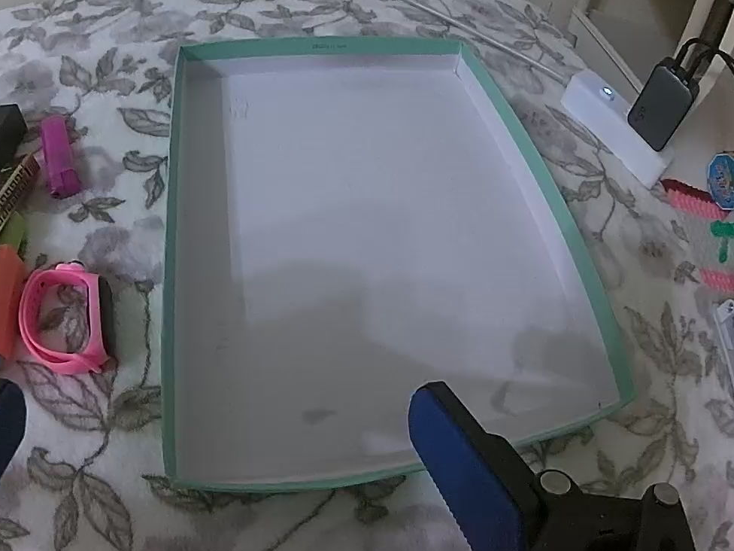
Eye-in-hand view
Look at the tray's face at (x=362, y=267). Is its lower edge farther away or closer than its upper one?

Closer

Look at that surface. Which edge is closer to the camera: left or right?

Left

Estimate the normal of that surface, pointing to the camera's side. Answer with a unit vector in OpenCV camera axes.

(0.18, -0.50, -0.85)

